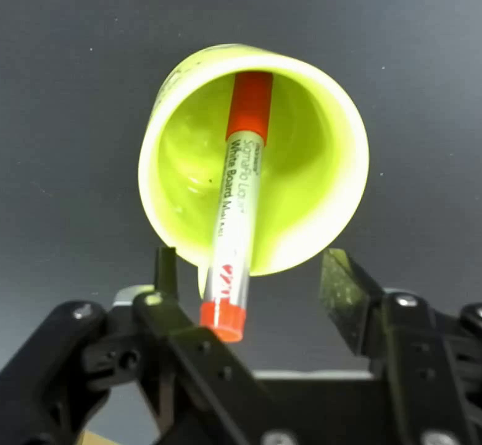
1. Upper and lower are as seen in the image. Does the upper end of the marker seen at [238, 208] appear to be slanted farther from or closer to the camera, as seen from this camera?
Farther.
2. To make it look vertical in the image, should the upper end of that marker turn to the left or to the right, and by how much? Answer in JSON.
{"turn": "left", "degrees": 7}
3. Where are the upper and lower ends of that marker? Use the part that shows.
[255, 71] and [221, 341]
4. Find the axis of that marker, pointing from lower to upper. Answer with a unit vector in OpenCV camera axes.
(0.11, -0.87, 0.49)
